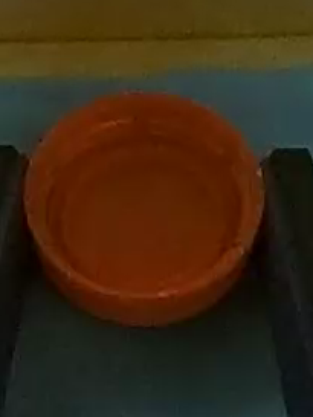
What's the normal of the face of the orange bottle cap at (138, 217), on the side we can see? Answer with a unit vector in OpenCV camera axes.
x=0.04, y=-0.24, z=-0.97

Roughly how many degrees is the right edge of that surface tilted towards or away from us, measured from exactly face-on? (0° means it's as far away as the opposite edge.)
Away from us by 1 deg

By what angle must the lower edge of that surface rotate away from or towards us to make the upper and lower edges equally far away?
Turn it away from us by 14 deg

